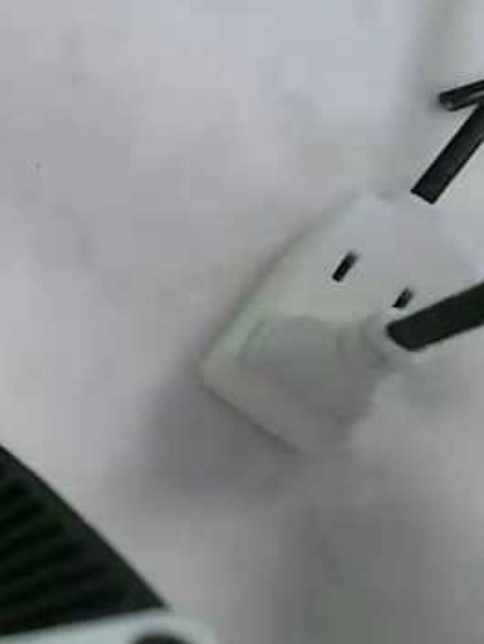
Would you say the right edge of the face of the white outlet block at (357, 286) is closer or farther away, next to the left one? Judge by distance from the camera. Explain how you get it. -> Normal (right, down, forward): [0.32, -0.15, -0.94]
Result: farther away
